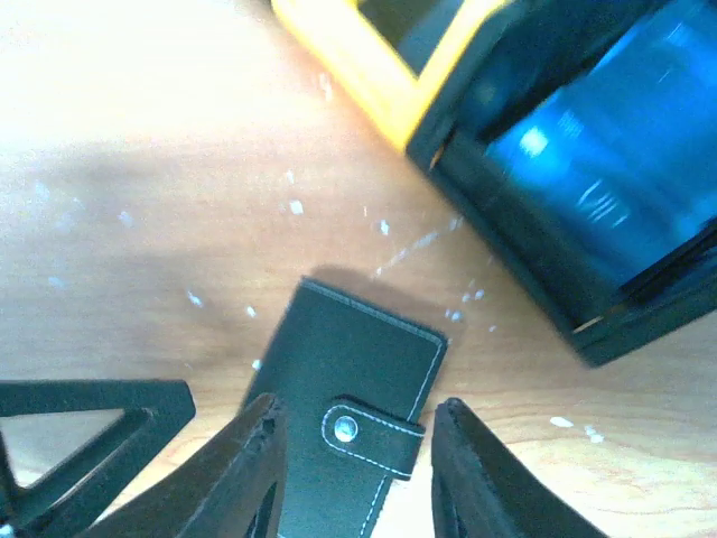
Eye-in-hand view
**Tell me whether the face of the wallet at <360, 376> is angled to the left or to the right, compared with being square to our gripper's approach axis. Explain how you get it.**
Normal (right, down, forward): x=-0.20, y=-0.26, z=-0.95
Fingers: x=0.01, y=-0.47, z=0.88
Result: Left.

